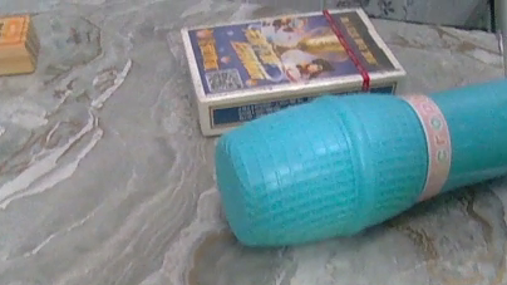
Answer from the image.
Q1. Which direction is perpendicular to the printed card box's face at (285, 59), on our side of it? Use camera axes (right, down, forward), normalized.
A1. (-0.01, -0.78, -0.63)

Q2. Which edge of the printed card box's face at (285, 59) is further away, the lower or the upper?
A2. upper

